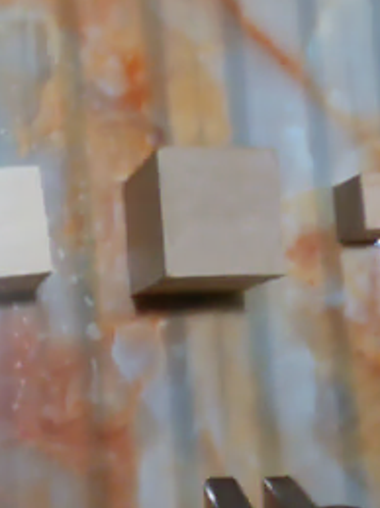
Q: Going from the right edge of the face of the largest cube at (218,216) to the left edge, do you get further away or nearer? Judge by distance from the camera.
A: nearer
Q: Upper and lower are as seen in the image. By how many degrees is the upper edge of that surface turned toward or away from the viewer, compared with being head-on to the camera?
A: 13 deg away
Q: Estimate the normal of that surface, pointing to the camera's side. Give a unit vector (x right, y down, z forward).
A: (0.31, -0.17, -0.93)
